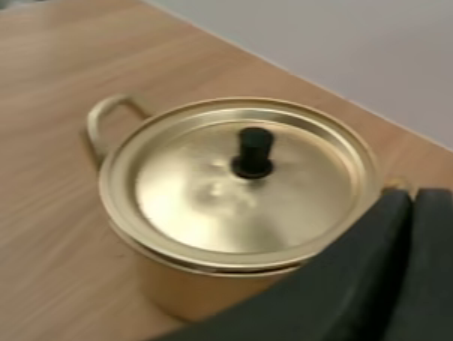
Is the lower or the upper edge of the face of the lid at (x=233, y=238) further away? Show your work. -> Normal (right, down, forward): (0.04, -0.76, -0.64)
Result: upper
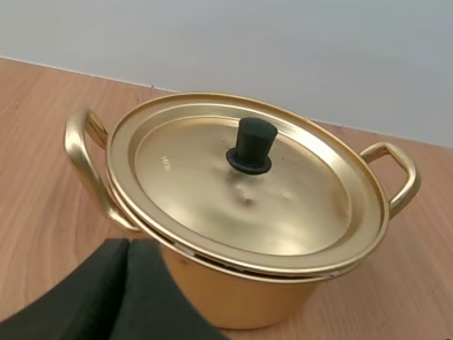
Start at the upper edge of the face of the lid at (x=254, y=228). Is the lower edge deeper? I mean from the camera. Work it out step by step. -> Normal (right, down, forward): (0.24, -0.78, -0.57)
Result: no
